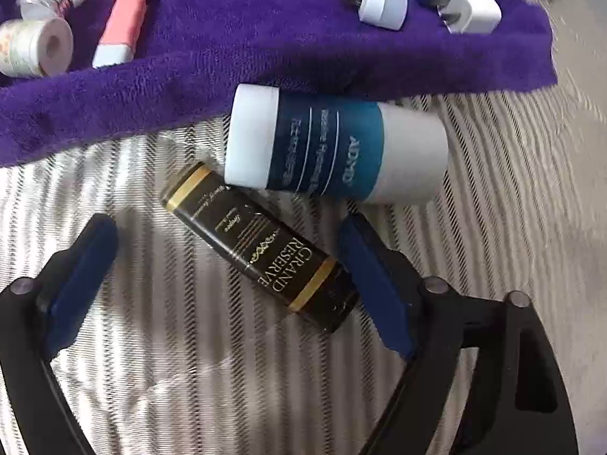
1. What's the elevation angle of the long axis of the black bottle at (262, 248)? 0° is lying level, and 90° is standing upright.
0 deg
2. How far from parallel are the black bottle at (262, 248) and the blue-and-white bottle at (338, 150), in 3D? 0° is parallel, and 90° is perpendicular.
31 deg
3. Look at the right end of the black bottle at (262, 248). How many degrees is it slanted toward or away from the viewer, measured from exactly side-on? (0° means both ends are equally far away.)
0 deg
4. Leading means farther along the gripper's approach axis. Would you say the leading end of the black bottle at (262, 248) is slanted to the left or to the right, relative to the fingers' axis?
Left
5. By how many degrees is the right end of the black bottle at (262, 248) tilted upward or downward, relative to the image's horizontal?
39 deg down
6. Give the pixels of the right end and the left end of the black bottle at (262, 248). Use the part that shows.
(349, 314) and (178, 177)
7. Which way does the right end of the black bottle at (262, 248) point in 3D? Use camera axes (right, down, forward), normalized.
(0.79, 0.62, 0.05)
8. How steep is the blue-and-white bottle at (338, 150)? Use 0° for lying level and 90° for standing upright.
0 deg
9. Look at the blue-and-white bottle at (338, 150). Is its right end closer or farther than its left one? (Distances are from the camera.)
Farther
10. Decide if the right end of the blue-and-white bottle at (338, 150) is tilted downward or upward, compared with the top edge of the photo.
Down
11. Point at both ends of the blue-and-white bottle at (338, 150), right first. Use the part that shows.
(447, 166) and (227, 134)
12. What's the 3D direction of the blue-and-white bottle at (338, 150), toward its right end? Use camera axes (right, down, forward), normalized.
(0.98, 0.14, 0.17)
